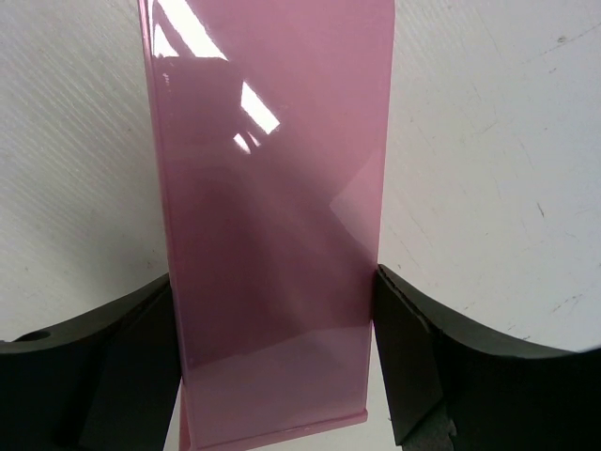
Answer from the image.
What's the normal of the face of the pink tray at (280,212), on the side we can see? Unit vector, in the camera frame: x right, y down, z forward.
[0.28, 0.28, -0.92]
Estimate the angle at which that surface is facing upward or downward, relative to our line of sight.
Downward by 15°
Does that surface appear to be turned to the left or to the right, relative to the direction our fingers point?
To the right
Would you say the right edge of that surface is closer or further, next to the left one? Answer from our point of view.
Further
